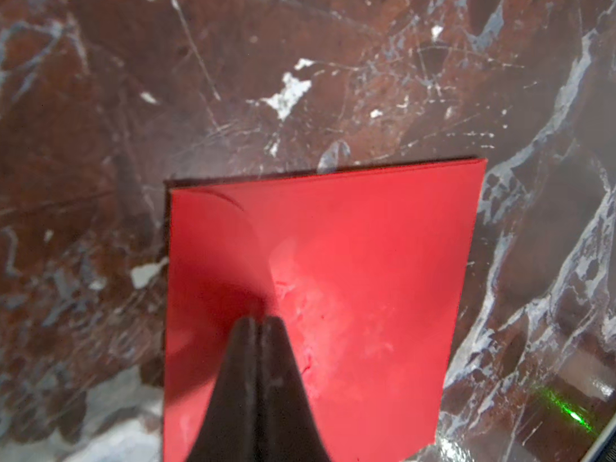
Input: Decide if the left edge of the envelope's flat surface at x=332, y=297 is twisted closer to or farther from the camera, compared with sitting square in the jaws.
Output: Closer
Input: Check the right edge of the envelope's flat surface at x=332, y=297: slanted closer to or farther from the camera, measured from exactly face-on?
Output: Farther
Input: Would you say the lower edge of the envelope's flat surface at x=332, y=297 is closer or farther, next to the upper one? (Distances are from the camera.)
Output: Farther
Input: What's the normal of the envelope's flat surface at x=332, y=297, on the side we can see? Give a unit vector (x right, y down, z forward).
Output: (0.56, 0.40, -0.73)
